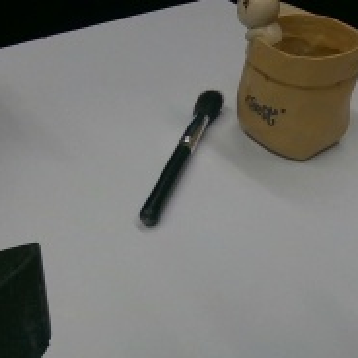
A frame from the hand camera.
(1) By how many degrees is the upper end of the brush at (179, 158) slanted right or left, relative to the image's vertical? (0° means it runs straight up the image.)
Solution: right by 29 degrees
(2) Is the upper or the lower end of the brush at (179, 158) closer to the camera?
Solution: the lower end
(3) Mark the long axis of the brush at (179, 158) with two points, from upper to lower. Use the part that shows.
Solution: (216, 91) and (144, 224)
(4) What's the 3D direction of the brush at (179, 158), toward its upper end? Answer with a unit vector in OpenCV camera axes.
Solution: [0.32, -0.62, 0.72]
